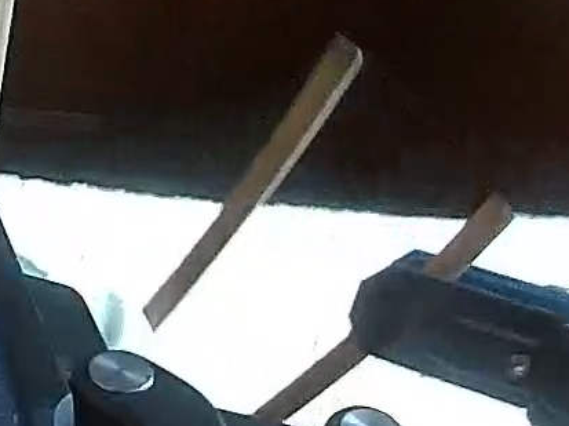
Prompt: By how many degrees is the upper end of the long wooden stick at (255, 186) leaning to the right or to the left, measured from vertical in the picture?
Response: 37° to the right

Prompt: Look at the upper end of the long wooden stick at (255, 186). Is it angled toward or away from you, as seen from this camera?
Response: Toward me

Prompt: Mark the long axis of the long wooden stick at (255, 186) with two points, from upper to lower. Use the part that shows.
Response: (354, 44) and (147, 321)

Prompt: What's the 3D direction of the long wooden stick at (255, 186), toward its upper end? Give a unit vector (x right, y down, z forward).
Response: x=0.61, y=-0.76, z=-0.21

